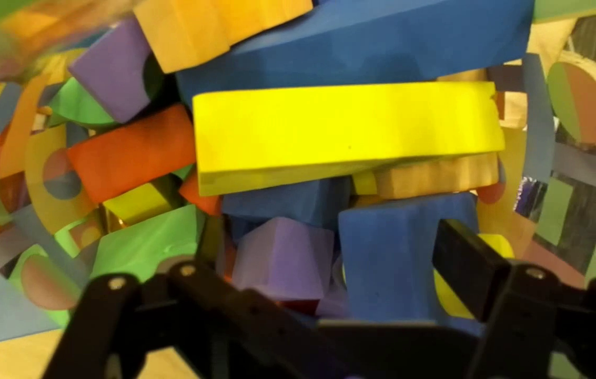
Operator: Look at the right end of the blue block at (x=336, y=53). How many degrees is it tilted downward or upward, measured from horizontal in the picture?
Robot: 7 degrees up
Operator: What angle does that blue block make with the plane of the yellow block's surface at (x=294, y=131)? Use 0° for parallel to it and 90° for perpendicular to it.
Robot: 14 degrees
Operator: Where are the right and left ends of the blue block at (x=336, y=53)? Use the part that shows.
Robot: (x=531, y=29) and (x=175, y=72)
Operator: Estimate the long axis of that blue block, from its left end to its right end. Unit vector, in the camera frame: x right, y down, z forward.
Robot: (1.00, -0.08, -0.02)
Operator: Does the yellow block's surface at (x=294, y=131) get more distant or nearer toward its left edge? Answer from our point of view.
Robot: Nearer
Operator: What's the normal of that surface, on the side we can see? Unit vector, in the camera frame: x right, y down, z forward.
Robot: (0.21, -0.05, -0.98)
